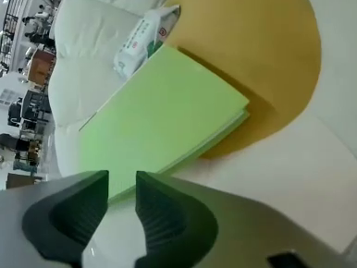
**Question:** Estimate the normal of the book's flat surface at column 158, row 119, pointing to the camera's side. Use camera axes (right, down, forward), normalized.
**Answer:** [-0.42, -0.25, -0.87]

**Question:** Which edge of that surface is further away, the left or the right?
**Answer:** the left edge

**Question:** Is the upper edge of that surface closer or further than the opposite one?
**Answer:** further

